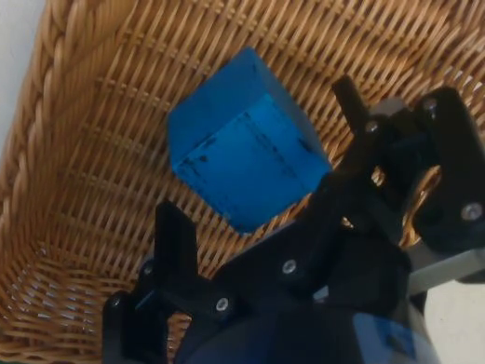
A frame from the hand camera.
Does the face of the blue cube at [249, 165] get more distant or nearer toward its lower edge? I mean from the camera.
More distant.
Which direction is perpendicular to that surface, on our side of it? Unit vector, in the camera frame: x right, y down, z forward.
[0.08, 0.55, -0.83]
